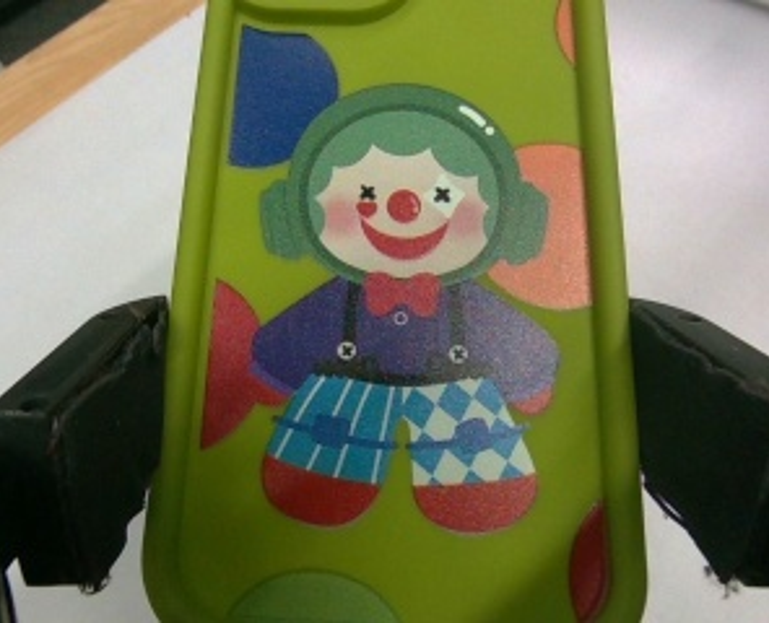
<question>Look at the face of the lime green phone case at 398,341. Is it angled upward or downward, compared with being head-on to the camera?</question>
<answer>Up</answer>
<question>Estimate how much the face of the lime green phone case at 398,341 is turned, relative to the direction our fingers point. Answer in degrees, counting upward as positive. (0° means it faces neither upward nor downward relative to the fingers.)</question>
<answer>31</answer>
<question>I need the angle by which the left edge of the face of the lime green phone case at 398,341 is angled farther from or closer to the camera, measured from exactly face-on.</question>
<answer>Closer by 4°</answer>
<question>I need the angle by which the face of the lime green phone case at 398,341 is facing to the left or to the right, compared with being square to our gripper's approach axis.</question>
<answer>Left by 2°</answer>
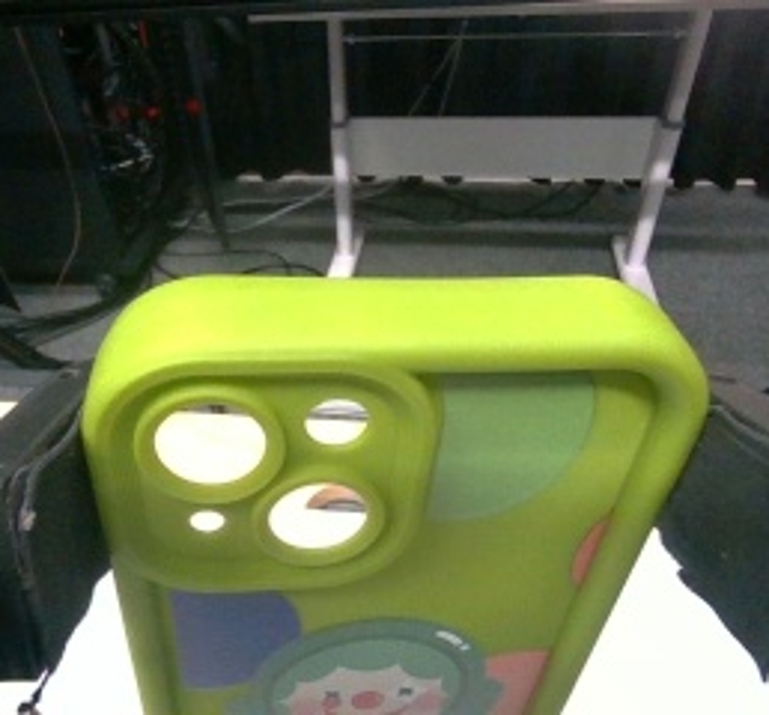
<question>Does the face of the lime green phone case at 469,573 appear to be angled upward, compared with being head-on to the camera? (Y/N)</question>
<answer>N</answer>
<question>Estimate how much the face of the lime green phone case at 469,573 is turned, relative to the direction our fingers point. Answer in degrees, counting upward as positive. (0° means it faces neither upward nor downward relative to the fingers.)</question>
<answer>-12</answer>
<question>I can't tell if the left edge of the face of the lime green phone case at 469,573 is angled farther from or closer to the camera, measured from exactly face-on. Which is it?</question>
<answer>Closer</answer>
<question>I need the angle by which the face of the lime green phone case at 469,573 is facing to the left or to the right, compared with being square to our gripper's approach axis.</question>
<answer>Right by 4°</answer>
